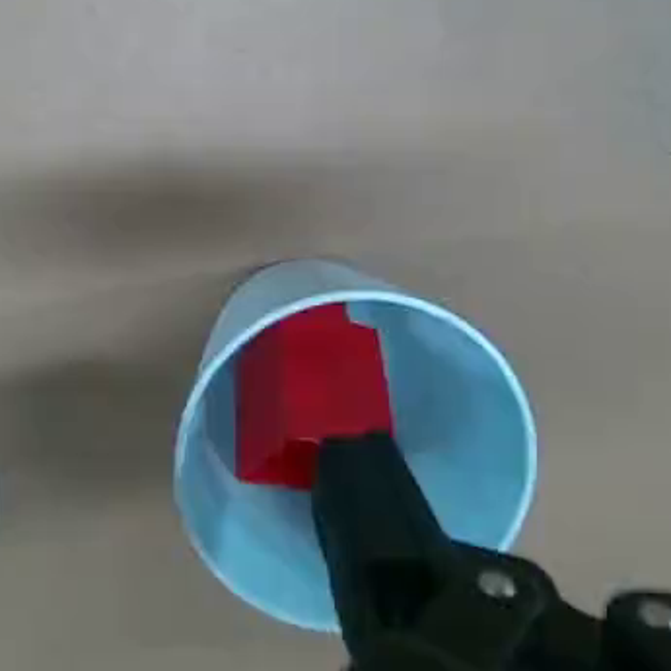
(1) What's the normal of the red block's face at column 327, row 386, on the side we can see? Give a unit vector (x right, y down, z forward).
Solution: [0.26, -0.54, -0.80]
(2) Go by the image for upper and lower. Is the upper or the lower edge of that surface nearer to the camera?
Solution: the lower edge
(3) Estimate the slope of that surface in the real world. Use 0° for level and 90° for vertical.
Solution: 50 deg
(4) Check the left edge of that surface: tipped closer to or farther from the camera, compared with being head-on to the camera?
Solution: closer to the camera
